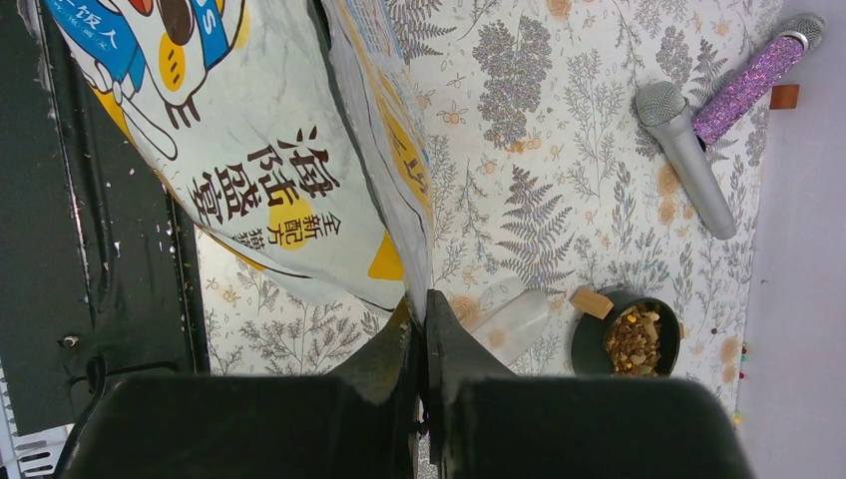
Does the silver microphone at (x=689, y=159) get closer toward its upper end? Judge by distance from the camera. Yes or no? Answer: Yes.
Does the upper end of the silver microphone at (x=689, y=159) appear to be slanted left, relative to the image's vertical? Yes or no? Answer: Yes.
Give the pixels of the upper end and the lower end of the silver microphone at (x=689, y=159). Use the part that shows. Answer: (x=651, y=82) and (x=727, y=239)
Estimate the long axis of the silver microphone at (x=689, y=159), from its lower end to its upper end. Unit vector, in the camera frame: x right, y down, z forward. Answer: x=-0.63, y=-0.63, z=-0.45
